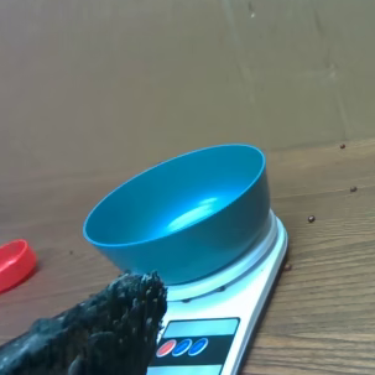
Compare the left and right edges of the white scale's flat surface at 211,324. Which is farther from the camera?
left
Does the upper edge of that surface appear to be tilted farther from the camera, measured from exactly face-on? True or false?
true
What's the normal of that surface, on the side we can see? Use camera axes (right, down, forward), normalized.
[-0.41, -0.79, -0.46]
